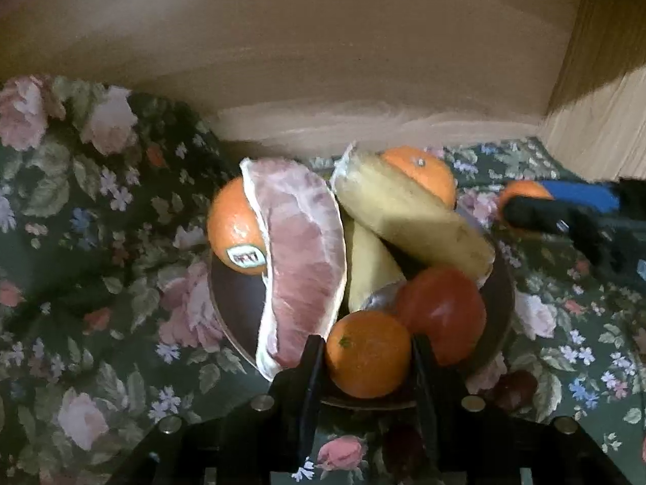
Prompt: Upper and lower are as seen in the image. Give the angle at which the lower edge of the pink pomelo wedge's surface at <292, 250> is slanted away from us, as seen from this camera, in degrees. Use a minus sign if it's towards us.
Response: -16

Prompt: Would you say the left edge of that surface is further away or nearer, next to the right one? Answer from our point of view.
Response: nearer

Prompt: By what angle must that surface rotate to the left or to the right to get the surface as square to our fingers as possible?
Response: turn it left by 34 deg

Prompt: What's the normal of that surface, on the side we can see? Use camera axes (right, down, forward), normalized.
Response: x=0.39, y=-0.29, z=-0.88

